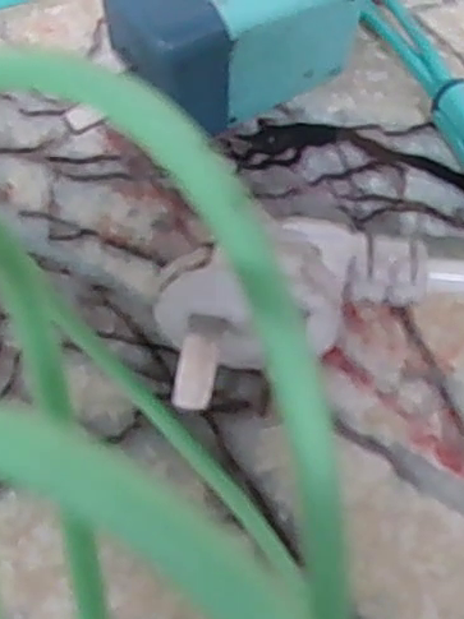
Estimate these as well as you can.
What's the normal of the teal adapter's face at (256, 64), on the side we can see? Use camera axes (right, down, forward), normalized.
[0.56, 0.79, -0.26]
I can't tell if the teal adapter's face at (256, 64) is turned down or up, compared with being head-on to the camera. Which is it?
down
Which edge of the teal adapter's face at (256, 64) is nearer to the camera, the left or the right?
the left edge
